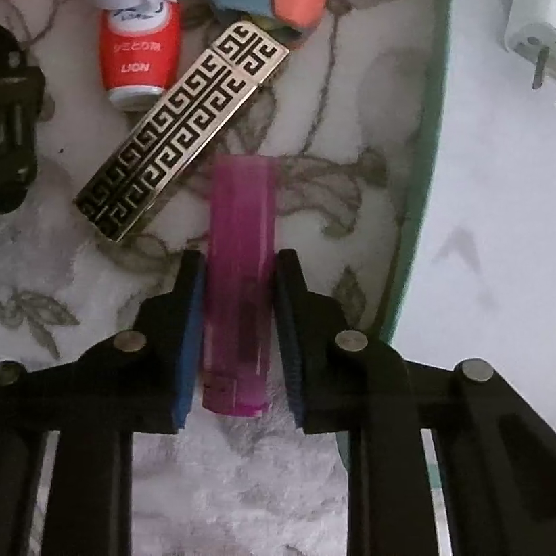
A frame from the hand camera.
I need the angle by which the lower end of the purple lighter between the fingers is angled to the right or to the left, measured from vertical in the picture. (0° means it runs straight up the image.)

3° to the left

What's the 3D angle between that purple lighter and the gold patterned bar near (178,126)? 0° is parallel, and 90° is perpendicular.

39°

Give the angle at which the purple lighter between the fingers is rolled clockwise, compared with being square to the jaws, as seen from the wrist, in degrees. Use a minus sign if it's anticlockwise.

4

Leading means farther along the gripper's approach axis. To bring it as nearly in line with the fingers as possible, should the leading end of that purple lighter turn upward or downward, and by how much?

turn it 57° downward

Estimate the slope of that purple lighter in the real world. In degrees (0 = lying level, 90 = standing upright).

8°

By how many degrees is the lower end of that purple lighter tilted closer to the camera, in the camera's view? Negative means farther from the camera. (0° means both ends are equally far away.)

0

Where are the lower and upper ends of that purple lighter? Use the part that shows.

(231,416) and (246,155)

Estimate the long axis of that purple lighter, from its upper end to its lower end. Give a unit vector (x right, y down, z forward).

x=-0.04, y=1.00, z=-0.02

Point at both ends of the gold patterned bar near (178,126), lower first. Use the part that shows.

(94,227) and (266,29)

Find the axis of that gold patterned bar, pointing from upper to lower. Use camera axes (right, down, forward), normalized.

x=-0.65, y=0.75, z=0.09

